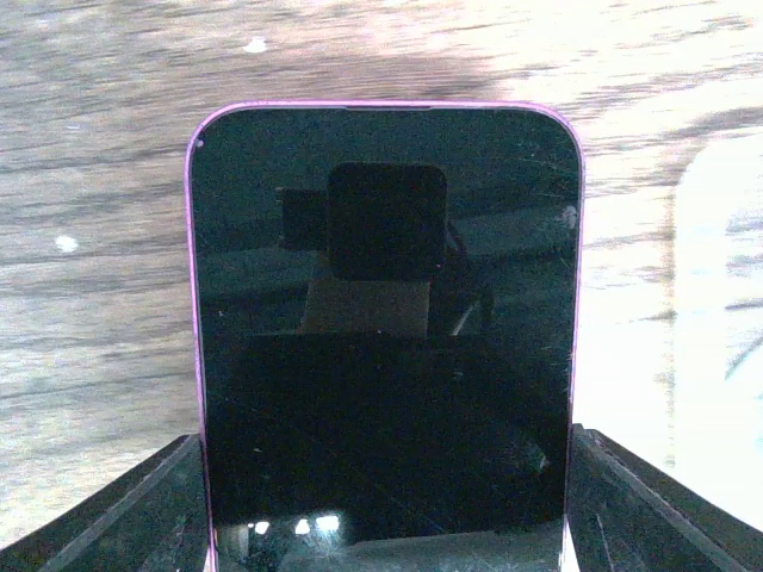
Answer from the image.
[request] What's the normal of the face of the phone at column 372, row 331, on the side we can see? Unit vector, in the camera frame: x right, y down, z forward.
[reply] [0.04, 0.12, -0.99]
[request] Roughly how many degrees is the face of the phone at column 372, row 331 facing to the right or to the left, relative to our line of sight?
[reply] 1 degree right
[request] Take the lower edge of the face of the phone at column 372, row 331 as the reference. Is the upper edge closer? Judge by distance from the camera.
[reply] yes
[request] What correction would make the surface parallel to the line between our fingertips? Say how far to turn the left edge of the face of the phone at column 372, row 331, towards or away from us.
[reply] turn it 3 degrees away from us
